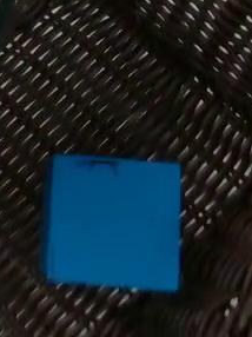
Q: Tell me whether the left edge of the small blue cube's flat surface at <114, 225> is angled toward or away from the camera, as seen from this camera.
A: Toward the camera
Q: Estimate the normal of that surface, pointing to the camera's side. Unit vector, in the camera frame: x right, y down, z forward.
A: [0.19, -0.21, -0.96]
